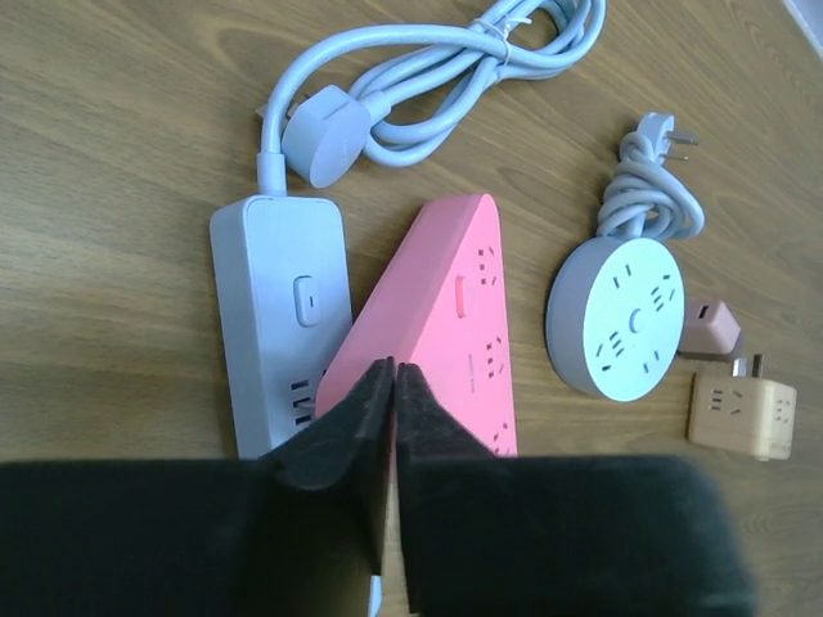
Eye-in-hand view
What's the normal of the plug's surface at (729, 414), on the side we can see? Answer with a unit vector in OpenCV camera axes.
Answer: (-0.79, -0.24, -0.56)
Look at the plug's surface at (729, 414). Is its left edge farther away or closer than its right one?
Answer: farther away
